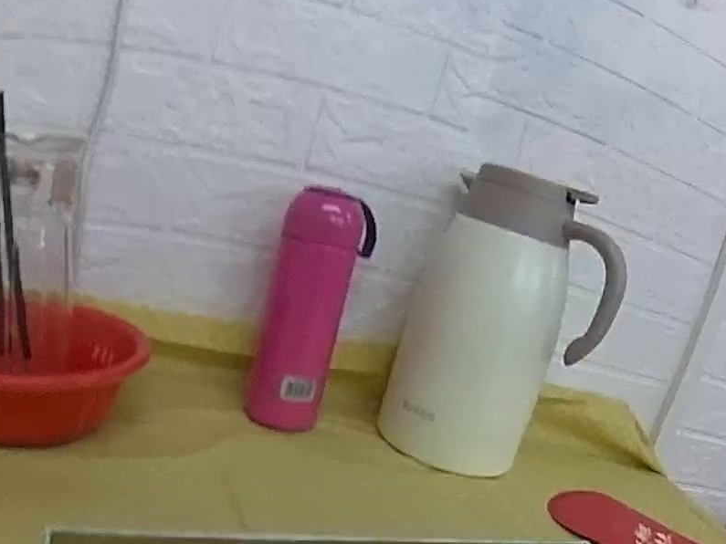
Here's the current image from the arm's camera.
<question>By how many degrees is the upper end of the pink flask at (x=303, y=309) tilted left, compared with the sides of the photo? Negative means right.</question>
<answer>-14</answer>
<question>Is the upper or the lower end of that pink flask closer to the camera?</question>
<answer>The upper end</answer>
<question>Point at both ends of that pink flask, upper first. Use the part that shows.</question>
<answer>(x=334, y=188) and (x=274, y=430)</answer>
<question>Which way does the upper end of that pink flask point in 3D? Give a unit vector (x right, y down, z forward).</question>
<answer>[0.25, -0.96, -0.08]</answer>
